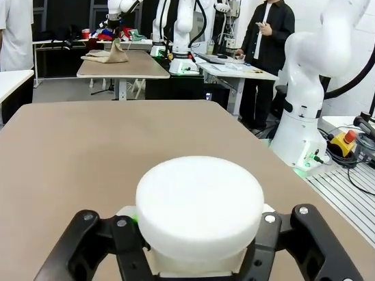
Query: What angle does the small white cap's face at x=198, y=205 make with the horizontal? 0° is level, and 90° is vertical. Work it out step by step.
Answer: Normal (right, down, forward): (-0.03, -0.82, -0.57)
Up: (0.09, -0.89, -0.44)
Result: 11 degrees
